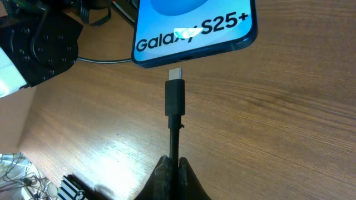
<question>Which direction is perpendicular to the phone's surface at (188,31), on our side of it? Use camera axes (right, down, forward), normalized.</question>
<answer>(-0.44, -0.25, -0.86)</answer>
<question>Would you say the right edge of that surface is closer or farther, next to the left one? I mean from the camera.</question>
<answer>Closer</answer>
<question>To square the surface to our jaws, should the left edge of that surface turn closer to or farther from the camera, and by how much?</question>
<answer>Turn it 26° closer to the camera</answer>
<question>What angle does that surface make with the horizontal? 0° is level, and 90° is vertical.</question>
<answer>5°</answer>
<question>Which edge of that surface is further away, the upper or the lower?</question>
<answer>Upper</answer>
